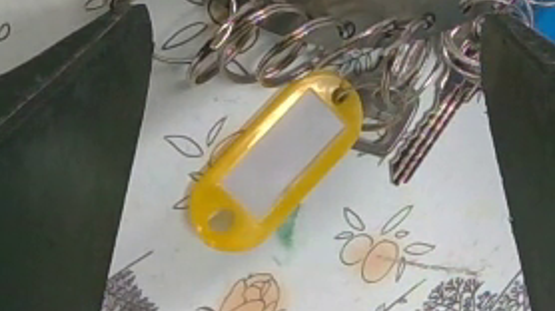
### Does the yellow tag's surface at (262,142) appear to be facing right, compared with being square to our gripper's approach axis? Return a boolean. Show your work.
Normal (right, down, forward): x=0.36, y=0.43, z=-0.83
Fingers: x=0.03, y=-0.91, z=0.41
Result: true

